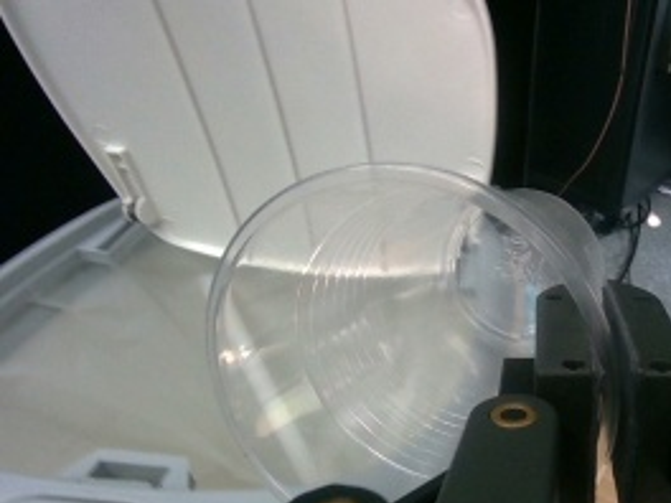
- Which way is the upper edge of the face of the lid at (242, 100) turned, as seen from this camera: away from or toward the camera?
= Toward.
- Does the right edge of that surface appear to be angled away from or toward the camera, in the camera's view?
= Toward.
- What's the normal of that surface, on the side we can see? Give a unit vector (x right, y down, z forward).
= [-0.33, 0.62, -0.71]
